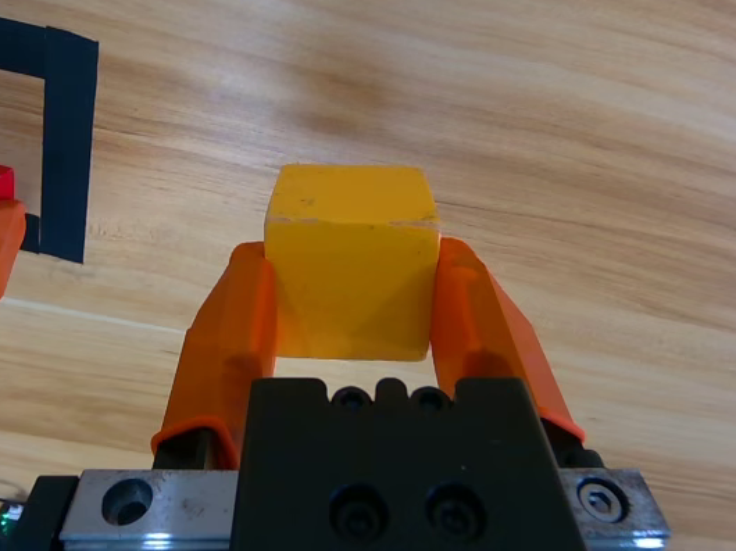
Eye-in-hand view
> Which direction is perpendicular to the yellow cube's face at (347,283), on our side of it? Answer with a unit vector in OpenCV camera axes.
[0.03, 0.49, -0.87]
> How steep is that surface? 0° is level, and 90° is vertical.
4 deg
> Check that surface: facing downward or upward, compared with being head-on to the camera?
Down
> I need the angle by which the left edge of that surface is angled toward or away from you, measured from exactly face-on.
0 deg
